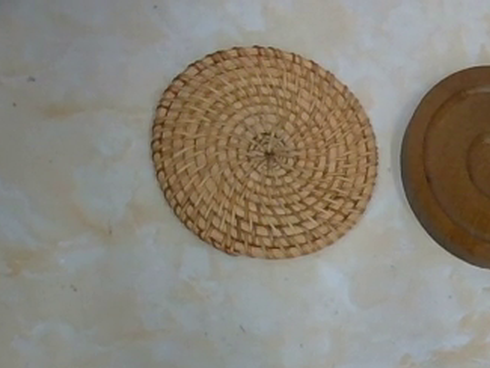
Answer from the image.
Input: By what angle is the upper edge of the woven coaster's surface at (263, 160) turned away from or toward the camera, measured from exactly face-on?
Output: 24 degrees away.
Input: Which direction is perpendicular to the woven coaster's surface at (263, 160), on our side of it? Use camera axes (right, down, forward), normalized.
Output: (-0.02, -0.37, -0.93)
